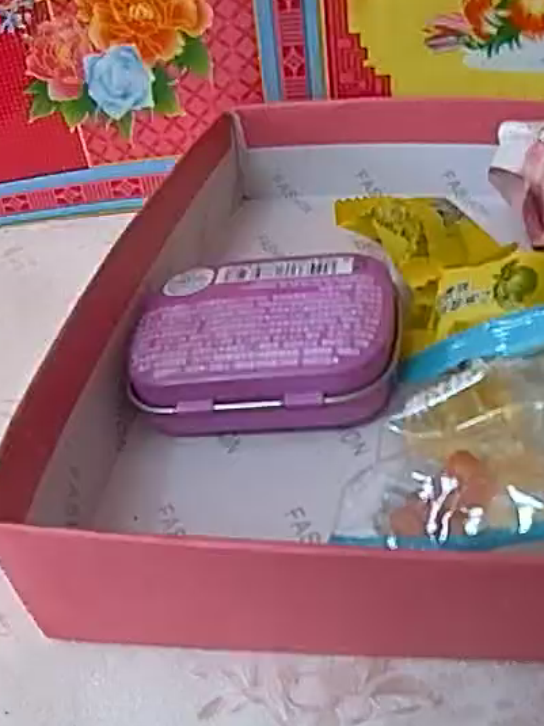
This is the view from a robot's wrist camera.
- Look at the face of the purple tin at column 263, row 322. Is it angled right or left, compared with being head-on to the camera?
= Left.
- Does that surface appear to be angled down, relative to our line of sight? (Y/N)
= N
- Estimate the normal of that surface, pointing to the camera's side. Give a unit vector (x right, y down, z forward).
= (-0.19, -0.76, -0.62)
